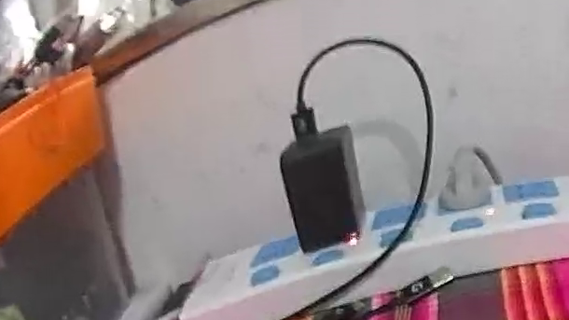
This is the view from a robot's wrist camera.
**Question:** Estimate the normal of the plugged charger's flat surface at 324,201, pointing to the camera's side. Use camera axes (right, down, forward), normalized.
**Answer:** x=-0.14, y=0.29, z=-0.95

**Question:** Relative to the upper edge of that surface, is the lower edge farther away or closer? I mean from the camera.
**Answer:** farther away

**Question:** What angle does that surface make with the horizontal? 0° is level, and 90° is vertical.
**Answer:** 88 deg

